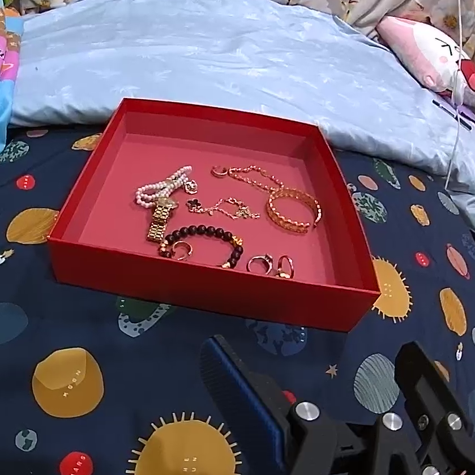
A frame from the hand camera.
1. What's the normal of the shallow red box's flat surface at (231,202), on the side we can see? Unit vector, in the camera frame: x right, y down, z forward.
x=0.22, y=-0.69, z=-0.69
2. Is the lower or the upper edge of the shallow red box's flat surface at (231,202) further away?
upper
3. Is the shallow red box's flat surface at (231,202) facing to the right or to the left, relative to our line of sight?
right
